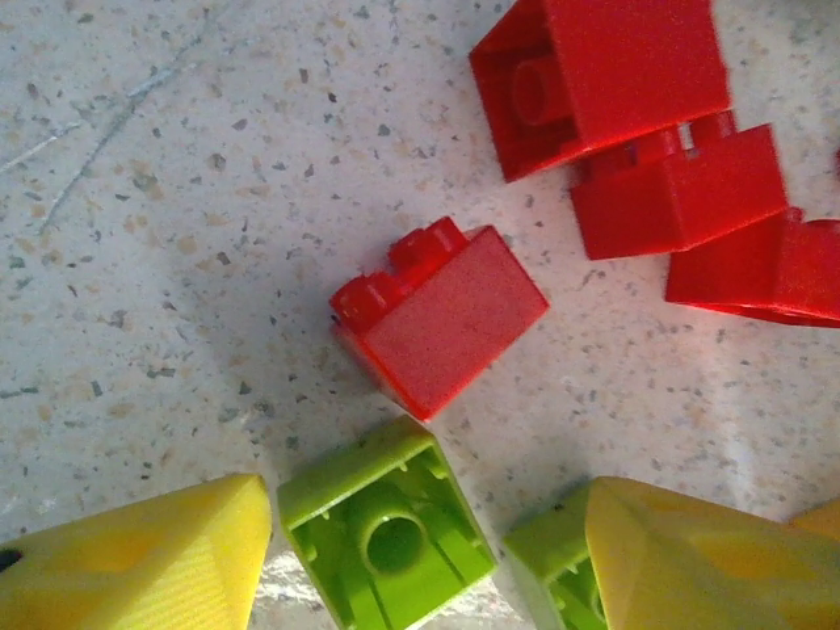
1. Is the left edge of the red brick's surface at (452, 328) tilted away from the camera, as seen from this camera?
No.
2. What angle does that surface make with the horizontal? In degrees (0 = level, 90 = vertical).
2 degrees.
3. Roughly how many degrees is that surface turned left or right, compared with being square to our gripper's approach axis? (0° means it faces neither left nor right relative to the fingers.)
Right by 20 degrees.
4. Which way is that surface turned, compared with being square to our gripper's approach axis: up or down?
Up.
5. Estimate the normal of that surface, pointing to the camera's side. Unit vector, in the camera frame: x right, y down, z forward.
[0.29, 0.01, -0.96]
